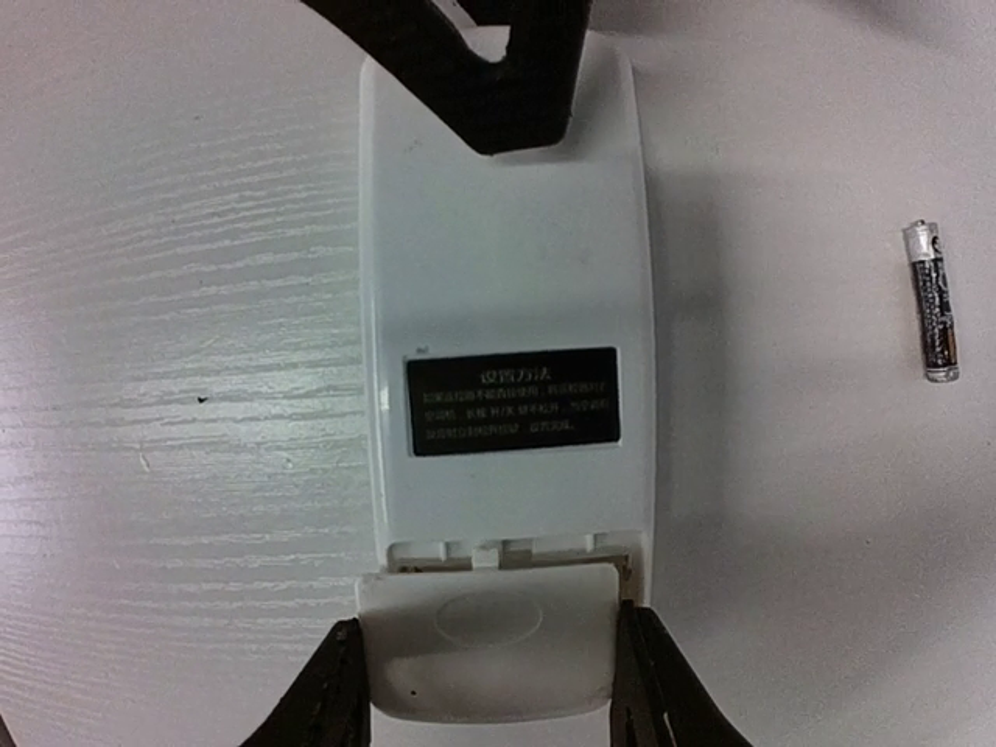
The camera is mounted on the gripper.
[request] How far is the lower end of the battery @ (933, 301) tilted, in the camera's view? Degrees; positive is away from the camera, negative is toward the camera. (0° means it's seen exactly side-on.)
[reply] 2
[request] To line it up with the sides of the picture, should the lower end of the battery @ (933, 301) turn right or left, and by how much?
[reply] turn it left by 9 degrees
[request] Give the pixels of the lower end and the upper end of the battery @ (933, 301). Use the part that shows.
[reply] (942, 382) and (917, 221)
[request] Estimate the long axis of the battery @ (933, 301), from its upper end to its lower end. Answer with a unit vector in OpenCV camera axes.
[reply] (0.18, 0.98, 0.04)
